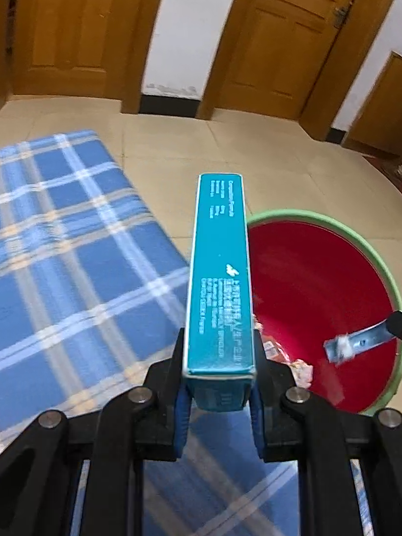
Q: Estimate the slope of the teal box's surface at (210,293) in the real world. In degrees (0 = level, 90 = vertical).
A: 10 degrees
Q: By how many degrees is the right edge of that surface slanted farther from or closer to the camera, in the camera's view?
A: 5 degrees farther
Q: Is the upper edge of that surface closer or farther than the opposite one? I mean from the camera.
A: farther
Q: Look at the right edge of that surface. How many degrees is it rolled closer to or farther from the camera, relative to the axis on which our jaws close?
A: 6 degrees farther
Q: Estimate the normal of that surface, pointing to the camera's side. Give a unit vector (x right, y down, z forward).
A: x=0.05, y=-0.59, z=-0.81
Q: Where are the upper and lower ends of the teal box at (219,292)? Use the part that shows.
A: (216,173) and (222,411)
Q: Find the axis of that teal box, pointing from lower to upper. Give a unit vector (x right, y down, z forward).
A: x=0.01, y=-0.81, z=0.58
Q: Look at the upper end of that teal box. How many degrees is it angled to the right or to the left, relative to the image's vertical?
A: 1 degree left
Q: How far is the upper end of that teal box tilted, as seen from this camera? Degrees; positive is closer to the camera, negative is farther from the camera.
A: -37
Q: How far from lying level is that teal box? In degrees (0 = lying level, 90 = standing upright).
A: 3 degrees
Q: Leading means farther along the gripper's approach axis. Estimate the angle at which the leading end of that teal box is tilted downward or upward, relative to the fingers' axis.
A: 38 degrees up
